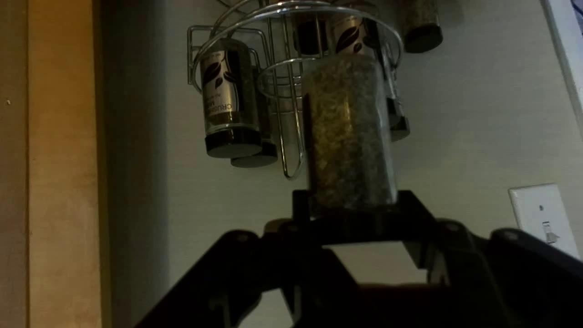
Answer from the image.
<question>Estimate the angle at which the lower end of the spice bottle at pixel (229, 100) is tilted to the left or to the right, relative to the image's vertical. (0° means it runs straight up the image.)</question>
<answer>5 degrees right</answer>
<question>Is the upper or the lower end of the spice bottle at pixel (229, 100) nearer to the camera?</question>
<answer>lower</answer>
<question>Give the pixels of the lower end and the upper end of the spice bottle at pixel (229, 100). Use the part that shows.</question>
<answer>(234, 157) and (224, 38)</answer>
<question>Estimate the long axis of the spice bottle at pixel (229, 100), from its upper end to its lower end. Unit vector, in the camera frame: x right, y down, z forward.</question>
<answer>[0.10, 0.98, -0.14]</answer>
